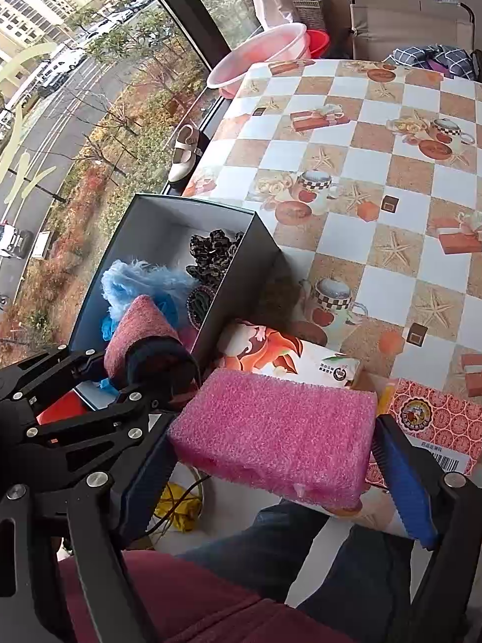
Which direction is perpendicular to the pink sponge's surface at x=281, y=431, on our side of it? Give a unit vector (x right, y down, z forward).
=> [-0.14, -0.86, -0.48]
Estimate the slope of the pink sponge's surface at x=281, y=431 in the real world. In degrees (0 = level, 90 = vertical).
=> 49°
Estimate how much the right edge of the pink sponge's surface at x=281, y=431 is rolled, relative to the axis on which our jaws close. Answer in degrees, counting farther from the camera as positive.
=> -5
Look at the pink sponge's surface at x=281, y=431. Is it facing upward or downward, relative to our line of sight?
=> up
